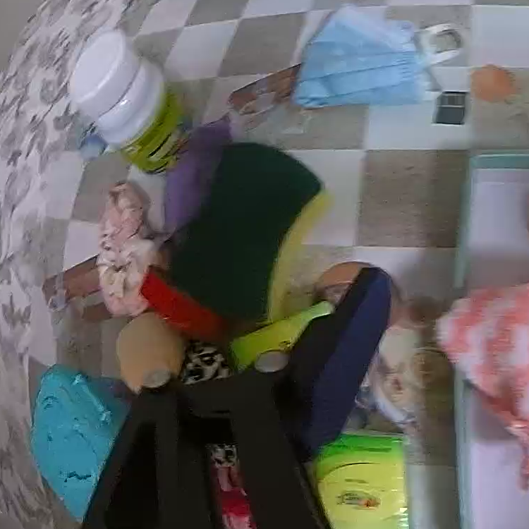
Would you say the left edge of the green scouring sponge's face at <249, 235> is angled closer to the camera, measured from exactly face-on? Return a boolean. False
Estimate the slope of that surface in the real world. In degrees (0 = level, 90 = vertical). 2°.
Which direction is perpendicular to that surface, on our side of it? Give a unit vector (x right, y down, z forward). [-0.42, -0.20, -0.88]
